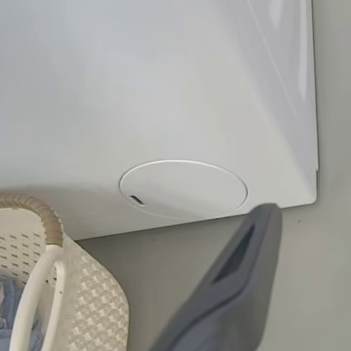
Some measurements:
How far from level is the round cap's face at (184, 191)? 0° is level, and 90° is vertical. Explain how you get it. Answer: Normal (right, down, forward): x=-0.10, y=0.87, z=-0.48
Up: x=-0.46, y=-0.49, z=-0.74
Result: 89 degrees
